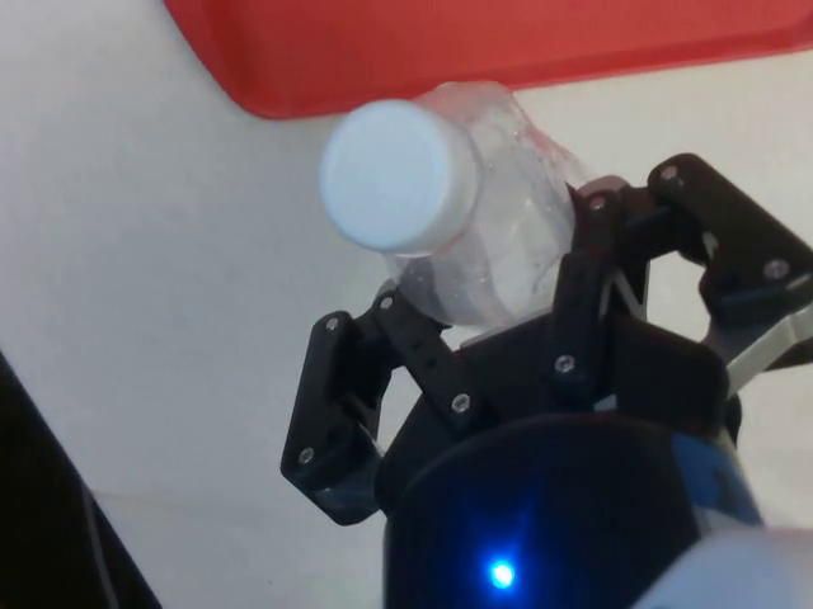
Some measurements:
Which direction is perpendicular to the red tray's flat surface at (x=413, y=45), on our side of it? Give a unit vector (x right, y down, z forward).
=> x=0.03, y=0.60, z=-0.80
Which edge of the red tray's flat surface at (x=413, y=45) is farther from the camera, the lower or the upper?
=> The lower edge
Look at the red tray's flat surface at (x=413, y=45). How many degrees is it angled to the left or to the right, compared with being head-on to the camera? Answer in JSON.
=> {"direction": "right", "degrees": 2}
